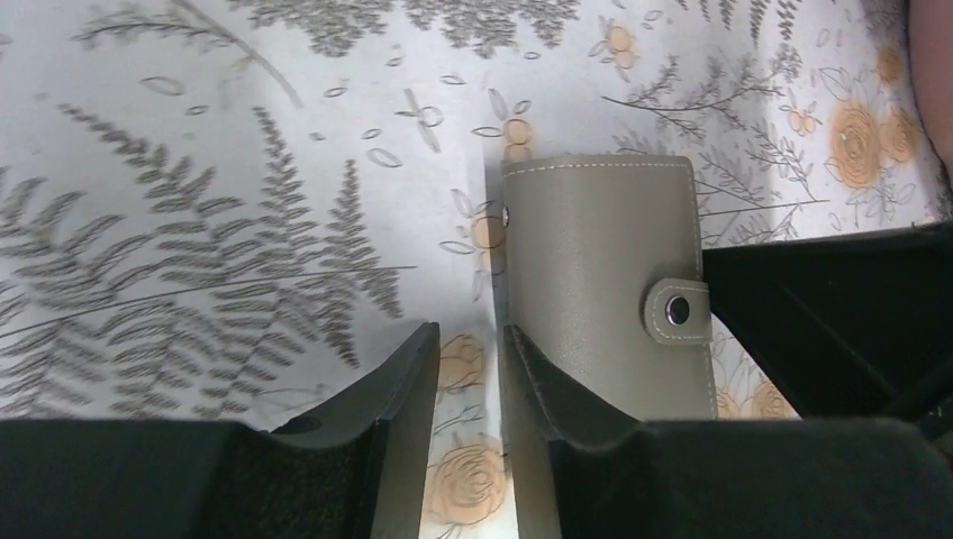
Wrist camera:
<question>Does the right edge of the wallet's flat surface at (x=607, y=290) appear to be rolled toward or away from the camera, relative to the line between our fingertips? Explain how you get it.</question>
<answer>Normal (right, down, forward): x=0.25, y=-0.01, z=-0.97
Line between the fingertips: x=1.00, y=0.00, z=0.00
Result: Away</answer>
